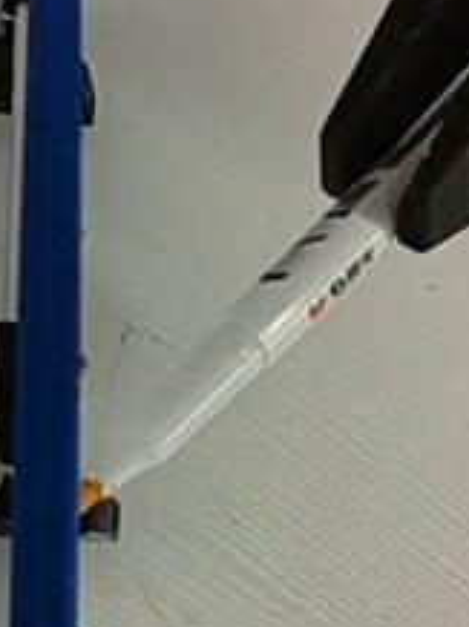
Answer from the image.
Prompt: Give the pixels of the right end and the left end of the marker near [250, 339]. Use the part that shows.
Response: [416, 169] and [78, 504]

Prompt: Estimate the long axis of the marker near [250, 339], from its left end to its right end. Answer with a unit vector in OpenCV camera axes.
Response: [0.68, -0.66, 0.33]

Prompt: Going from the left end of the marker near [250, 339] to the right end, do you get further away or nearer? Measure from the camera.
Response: further away

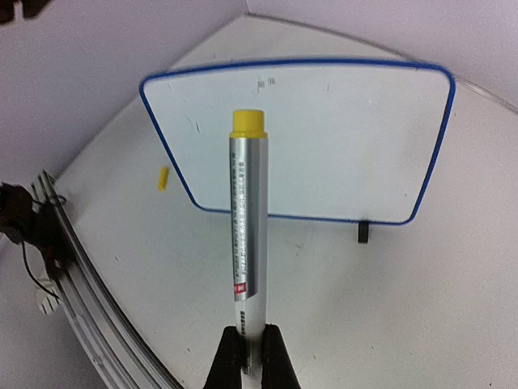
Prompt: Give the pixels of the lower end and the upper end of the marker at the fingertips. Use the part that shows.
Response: [253, 384] and [248, 110]

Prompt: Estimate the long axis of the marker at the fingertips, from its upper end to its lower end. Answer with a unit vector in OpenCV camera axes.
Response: [0.01, 0.98, 0.18]

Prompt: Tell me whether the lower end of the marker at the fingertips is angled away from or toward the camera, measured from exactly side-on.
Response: away

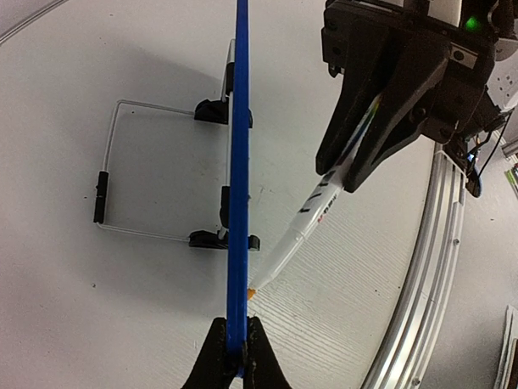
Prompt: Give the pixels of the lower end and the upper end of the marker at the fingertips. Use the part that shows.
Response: [248, 299] and [381, 97]

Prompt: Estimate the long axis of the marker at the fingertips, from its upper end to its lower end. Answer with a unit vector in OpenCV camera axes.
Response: [-0.58, 0.79, -0.18]

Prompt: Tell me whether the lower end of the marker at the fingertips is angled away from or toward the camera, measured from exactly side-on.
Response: toward

